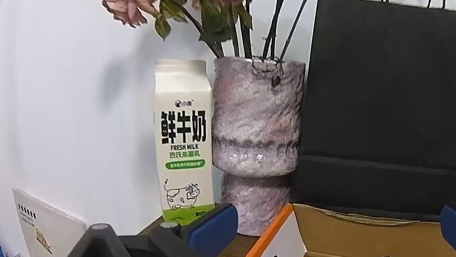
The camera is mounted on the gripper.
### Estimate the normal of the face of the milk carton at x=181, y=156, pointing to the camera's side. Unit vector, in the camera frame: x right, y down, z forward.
[0.24, 0.17, -0.96]

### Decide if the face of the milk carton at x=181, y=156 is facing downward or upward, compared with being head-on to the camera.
Downward

